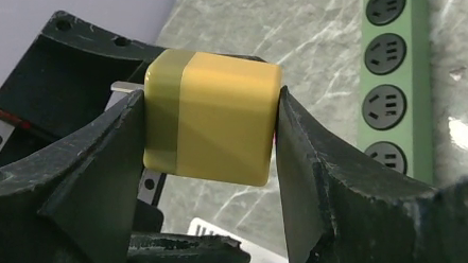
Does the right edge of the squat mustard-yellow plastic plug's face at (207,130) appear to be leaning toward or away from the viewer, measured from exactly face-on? toward
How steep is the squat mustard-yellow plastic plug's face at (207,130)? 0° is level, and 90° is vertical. 60 deg
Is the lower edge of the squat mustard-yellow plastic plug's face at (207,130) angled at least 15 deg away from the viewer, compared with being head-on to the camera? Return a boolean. true
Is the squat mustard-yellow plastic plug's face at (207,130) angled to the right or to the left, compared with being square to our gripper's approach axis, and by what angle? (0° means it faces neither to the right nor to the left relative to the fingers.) left by 6 deg
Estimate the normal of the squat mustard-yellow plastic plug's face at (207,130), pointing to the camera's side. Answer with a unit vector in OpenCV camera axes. (-0.08, 0.47, -0.88)
